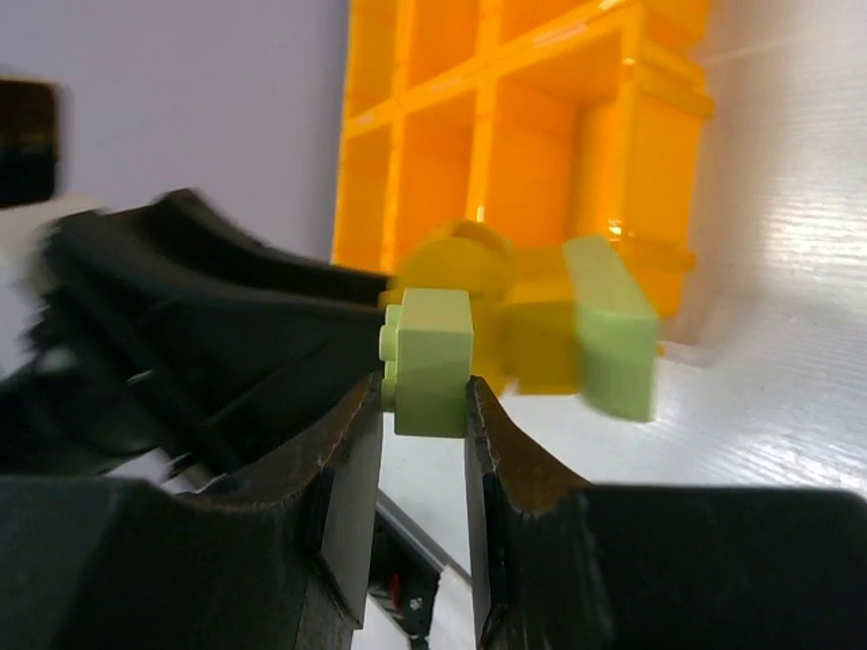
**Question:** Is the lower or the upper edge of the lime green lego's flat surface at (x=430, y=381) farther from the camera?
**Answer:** The lower edge.

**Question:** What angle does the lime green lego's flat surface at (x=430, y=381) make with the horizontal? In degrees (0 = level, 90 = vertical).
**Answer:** 56 degrees.

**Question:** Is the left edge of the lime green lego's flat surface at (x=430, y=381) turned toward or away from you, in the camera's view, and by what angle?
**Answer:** 4 degrees away from me.

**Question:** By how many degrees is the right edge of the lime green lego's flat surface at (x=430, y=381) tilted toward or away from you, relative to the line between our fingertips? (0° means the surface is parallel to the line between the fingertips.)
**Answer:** 1 degree toward me.

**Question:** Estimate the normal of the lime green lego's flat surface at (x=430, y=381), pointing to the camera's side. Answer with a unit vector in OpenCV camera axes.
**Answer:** [-0.05, 0.32, -0.95]

